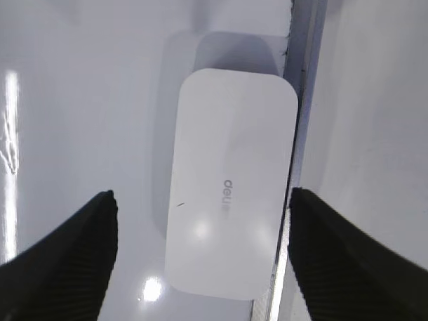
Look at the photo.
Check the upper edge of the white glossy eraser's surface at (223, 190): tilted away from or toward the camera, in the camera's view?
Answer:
Toward the camera.
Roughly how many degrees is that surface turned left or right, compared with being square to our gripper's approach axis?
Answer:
7 degrees left.
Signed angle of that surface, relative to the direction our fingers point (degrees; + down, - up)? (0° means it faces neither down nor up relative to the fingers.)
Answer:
-12
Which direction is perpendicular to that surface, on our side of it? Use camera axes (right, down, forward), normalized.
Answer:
[-0.06, 0.27, -0.96]
